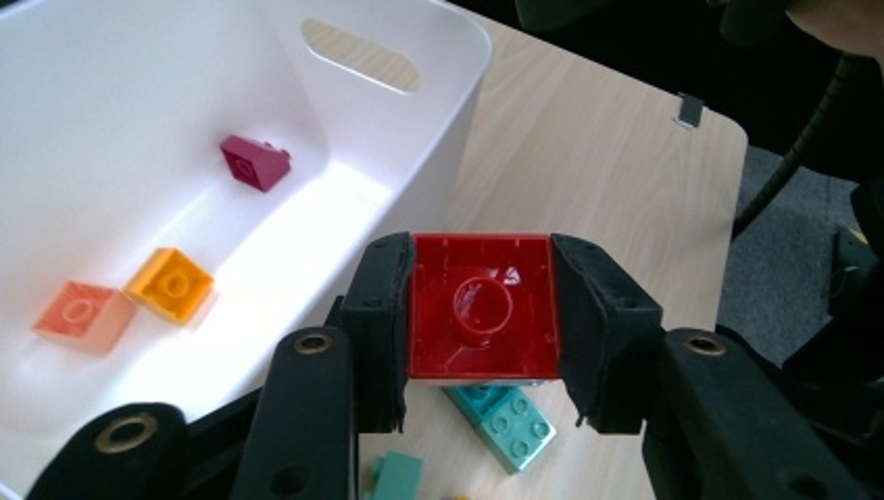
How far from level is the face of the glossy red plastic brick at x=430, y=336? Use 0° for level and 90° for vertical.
21°.
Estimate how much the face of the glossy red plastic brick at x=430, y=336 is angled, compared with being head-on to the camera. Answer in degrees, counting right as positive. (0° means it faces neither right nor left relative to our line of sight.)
-8
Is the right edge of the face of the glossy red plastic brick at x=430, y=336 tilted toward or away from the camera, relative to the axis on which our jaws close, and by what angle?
Toward the camera by 6°.
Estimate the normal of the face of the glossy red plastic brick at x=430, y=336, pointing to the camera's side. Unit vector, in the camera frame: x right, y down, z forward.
x=-0.11, y=-0.30, z=-0.95
